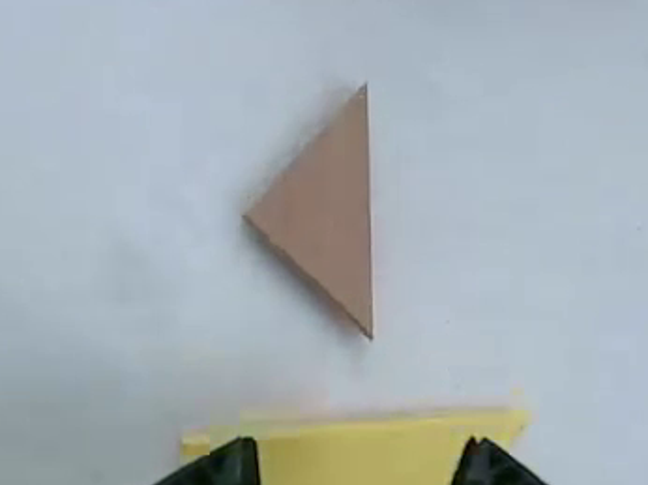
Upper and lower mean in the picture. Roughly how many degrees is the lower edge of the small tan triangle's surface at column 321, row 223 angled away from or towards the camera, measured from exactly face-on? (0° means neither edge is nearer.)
towards by 8°

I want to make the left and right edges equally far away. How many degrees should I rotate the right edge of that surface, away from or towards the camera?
turn it towards the camera by 3°

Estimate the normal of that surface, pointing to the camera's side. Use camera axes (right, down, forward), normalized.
(0.06, -0.11, -0.99)

